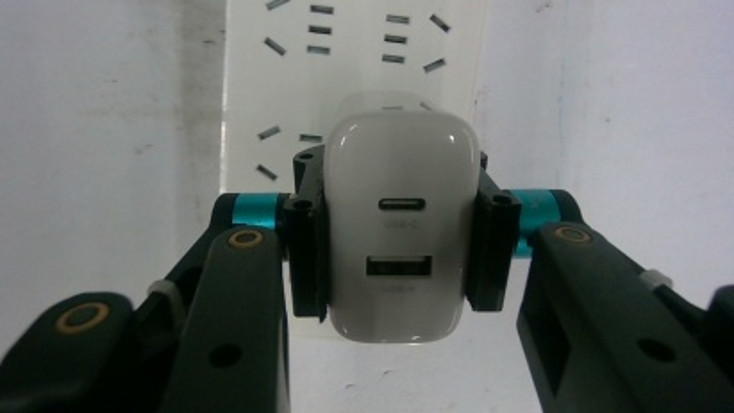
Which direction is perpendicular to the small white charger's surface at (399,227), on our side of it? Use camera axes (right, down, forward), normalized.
(0.02, 0.32, -0.95)
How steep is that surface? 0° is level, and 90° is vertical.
7°
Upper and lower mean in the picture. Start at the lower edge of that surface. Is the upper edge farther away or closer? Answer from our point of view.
Closer
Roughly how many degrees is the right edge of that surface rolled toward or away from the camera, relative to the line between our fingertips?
1° toward
